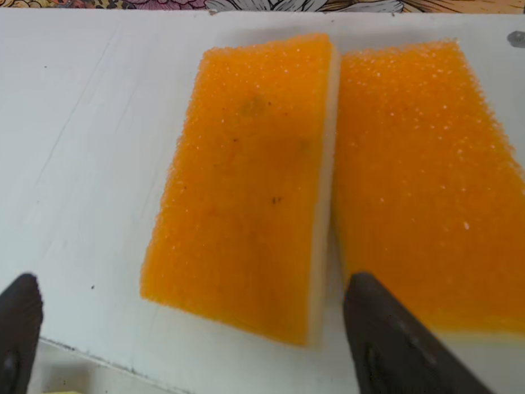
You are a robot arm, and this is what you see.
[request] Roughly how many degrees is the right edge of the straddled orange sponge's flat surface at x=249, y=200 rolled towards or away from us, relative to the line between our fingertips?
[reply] 16° towards
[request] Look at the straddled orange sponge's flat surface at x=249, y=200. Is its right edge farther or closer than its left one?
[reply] closer
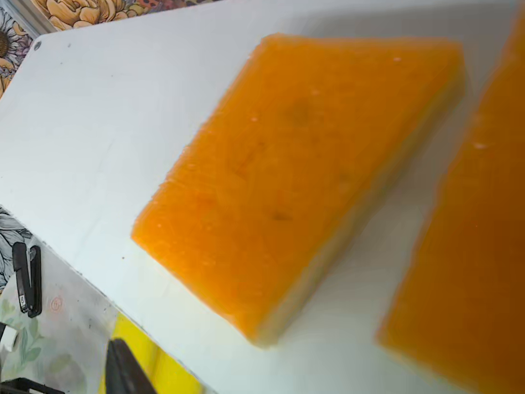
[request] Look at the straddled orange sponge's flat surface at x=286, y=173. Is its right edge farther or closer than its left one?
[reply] closer
